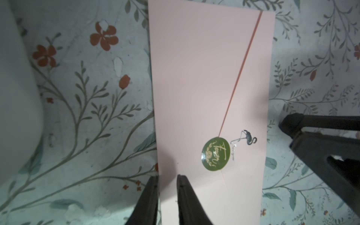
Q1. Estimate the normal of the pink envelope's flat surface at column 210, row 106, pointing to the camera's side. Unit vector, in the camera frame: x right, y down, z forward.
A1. (0.30, 0.13, -0.94)

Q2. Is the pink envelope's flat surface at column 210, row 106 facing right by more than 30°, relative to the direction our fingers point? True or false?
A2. False.

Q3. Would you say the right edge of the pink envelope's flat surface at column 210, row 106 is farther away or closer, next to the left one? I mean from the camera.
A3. Farther away.

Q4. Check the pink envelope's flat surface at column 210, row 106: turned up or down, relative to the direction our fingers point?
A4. Up.

